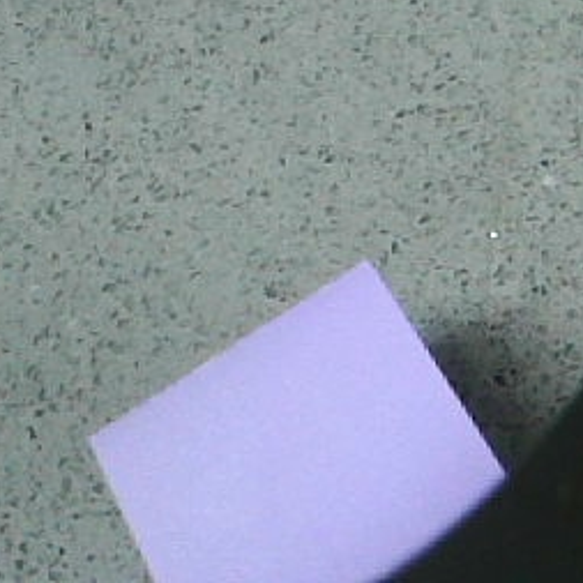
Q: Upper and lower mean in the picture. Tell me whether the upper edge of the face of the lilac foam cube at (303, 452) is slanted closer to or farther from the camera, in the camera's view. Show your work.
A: Normal (right, down, forward): [-0.27, -0.34, -0.90]
Result: Farther.
